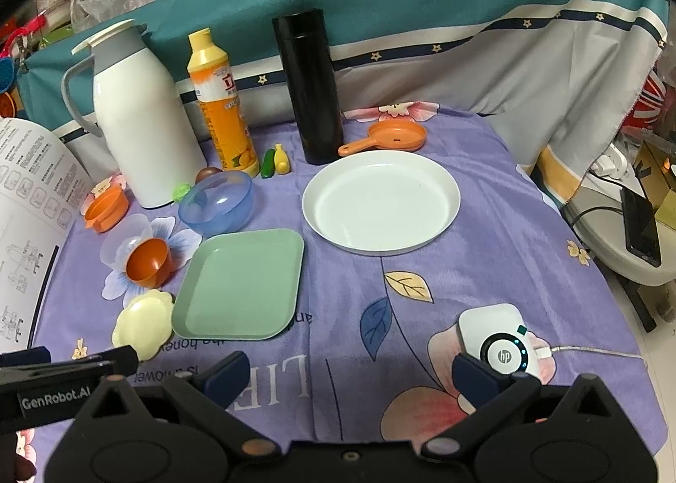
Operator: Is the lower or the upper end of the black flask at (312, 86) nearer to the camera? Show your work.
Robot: Ends: upper (297, 12); lower (327, 163)
Axis, lower to upper (right, down, forward): x=-0.15, y=-0.71, z=-0.69
Result: the upper end
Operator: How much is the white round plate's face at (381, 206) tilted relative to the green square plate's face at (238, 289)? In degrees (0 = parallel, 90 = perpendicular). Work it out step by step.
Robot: Normal (right, down, forward): x=-0.15, y=-0.66, z=-0.73
Other normal: x=-0.14, y=-0.68, z=-0.72
Result: 1°
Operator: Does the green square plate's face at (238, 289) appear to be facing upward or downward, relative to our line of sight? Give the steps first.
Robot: Normal (right, down, forward): x=-0.14, y=-0.68, z=-0.72
Result: upward
